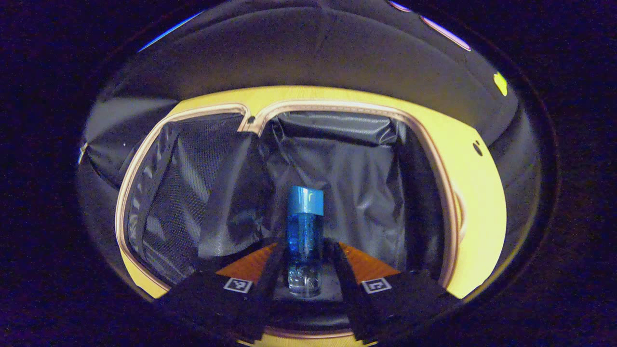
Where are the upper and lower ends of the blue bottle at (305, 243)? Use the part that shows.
(306, 186) and (305, 297)
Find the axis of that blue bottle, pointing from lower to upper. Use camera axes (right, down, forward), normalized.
x=0.02, y=-0.91, z=0.41
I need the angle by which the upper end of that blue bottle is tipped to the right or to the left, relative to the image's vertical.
Right by 1 degree.
